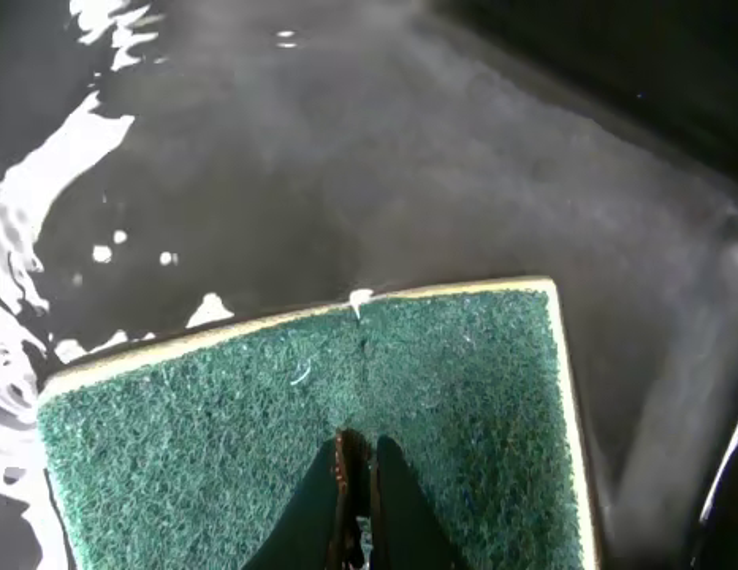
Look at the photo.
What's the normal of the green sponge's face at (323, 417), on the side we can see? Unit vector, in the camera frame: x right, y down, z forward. [0.03, 0.03, -1.00]
